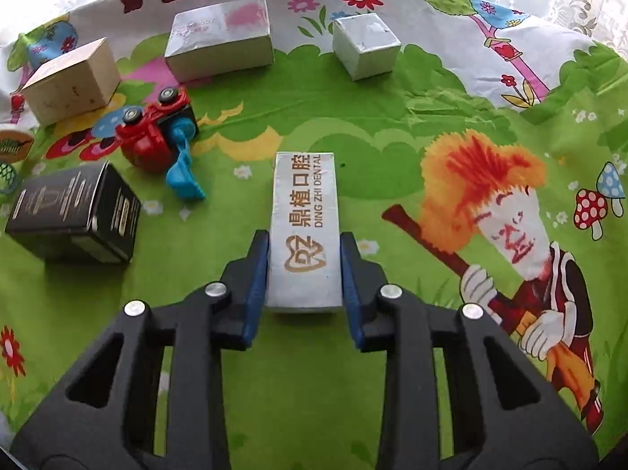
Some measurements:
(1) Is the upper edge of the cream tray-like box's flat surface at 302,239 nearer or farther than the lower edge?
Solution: farther
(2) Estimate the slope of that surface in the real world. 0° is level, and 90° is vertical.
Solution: 2 degrees
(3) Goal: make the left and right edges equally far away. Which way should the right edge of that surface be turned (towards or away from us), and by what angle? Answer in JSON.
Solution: {"turn": "none", "degrees": 0}
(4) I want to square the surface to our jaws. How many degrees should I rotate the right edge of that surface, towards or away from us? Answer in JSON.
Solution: {"turn": "none", "degrees": 0}
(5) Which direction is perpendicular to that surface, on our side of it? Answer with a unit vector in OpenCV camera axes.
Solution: (0.03, -0.44, -0.90)
